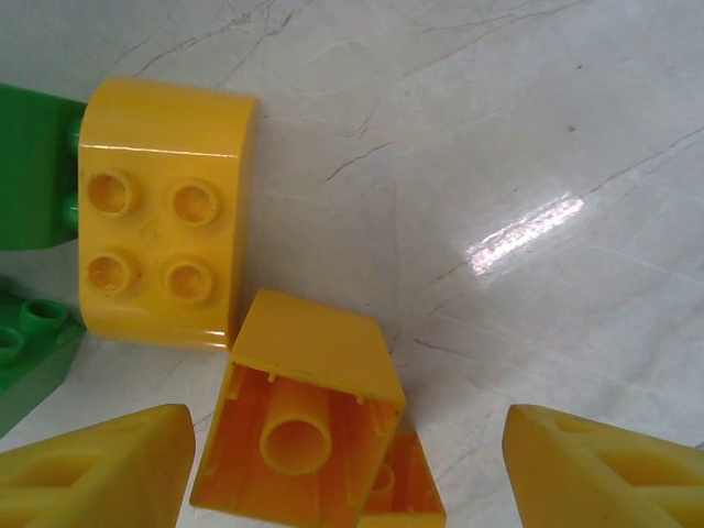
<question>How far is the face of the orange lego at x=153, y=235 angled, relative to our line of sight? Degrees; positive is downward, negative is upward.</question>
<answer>12</answer>
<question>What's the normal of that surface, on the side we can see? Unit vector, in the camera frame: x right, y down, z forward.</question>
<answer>[0.11, 0.25, -0.96]</answer>
